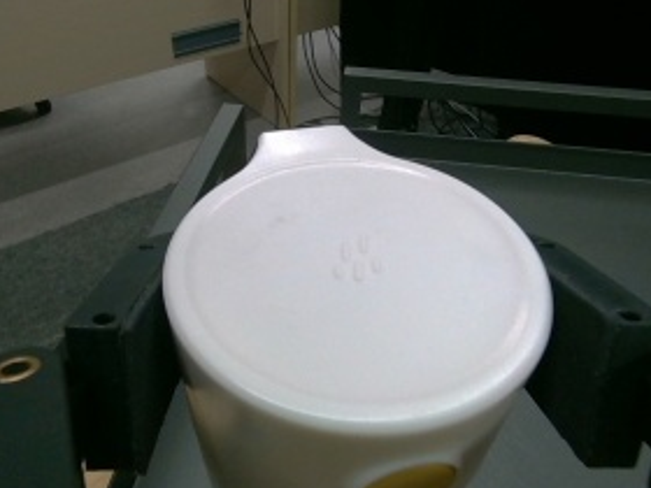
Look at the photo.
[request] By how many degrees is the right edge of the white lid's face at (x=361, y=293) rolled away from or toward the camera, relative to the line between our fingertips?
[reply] 0 degrees
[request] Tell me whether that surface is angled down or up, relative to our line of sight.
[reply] up
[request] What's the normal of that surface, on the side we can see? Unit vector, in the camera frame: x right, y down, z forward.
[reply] (0.06, -0.71, -0.70)
